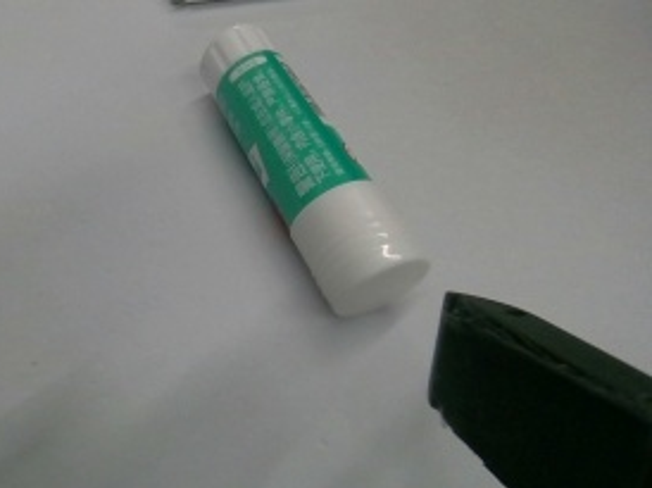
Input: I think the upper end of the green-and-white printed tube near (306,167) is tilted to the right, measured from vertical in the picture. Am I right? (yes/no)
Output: No.
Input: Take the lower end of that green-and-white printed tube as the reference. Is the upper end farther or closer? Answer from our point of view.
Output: Farther.
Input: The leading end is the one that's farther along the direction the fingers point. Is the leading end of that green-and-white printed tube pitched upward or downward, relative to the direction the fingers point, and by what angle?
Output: 43 degrees up.
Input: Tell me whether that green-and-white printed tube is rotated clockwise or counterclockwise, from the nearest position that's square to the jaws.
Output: CCW.
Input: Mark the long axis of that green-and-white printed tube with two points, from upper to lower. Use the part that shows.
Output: (219,34) and (391,300)
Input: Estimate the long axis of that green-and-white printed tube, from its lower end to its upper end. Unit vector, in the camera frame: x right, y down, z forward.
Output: [-0.47, -0.79, 0.40]
